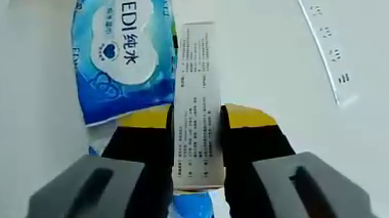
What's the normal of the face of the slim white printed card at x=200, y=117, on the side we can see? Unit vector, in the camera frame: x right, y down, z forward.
[-0.08, -0.39, -0.92]
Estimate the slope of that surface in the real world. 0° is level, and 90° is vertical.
22°.
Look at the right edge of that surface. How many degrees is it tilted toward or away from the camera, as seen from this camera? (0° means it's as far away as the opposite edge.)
Toward by 3°.
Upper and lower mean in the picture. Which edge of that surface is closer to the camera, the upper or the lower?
Lower.
